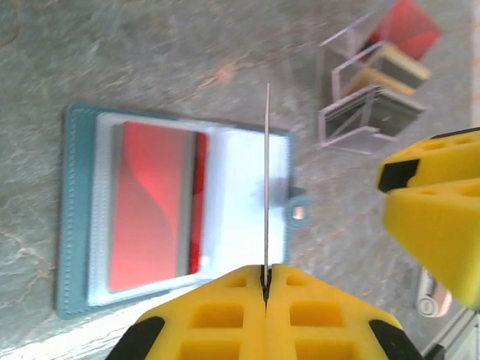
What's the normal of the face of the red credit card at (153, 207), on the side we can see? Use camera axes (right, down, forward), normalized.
x=0.62, y=0.08, z=-0.78
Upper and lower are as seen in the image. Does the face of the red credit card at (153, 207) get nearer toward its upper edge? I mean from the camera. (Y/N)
Y
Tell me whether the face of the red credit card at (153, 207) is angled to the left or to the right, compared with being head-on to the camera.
Right.
